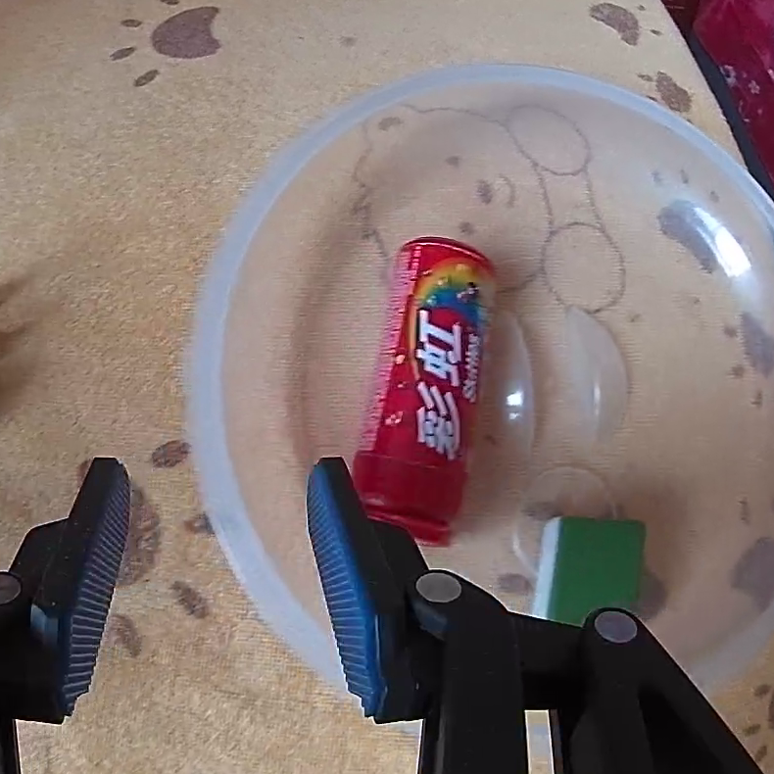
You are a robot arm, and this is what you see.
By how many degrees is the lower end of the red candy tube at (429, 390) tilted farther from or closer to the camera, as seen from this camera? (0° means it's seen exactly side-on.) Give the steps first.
Ends: lower (394, 539); upper (454, 238)
Axis, upper to lower (right, down, forward): (-0.21, 0.93, -0.29)
Result: 19° closer.

